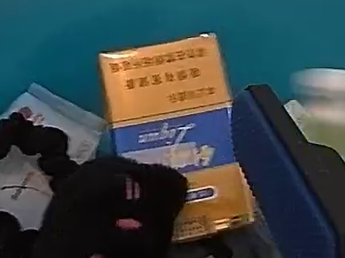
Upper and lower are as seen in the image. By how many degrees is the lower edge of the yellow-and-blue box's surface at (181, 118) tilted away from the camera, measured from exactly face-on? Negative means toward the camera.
-8
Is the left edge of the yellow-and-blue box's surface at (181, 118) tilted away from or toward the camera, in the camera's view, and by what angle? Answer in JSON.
{"direction": "toward", "degrees": 13}
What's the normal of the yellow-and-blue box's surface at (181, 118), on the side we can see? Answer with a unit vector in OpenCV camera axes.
(0.21, -0.12, -0.97)
